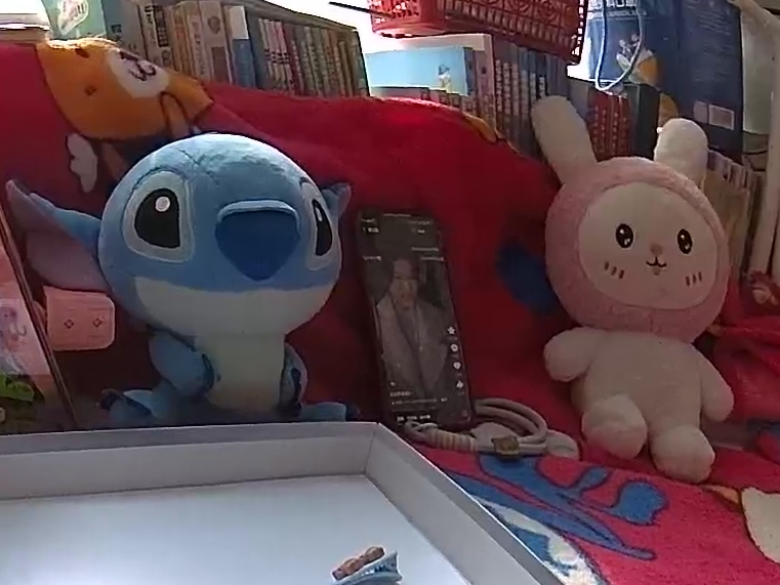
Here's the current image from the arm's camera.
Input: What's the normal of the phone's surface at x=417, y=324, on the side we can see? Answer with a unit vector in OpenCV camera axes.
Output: [0.45, -0.27, -0.85]
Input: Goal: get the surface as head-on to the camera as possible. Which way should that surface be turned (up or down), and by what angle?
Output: Turn it 15° down.
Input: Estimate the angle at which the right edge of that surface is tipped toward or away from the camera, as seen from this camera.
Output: 30° away from the camera.
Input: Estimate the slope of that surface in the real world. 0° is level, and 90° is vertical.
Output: 60°.
